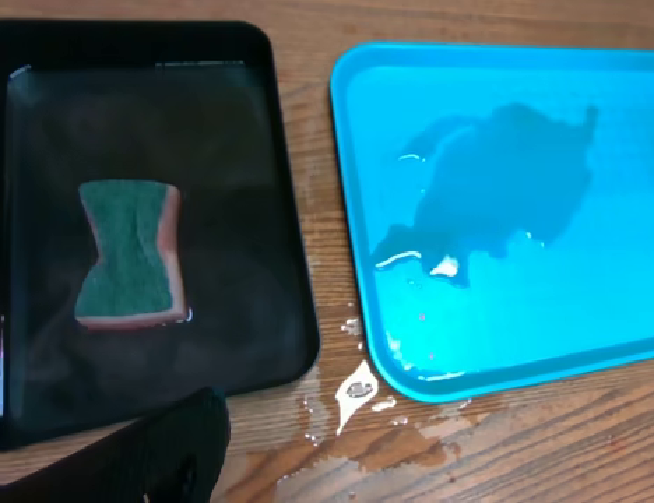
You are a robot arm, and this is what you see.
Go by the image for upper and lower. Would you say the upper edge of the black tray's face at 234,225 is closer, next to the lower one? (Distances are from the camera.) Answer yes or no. no
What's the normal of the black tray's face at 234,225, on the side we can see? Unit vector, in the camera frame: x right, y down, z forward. [0.02, -0.31, -0.95]
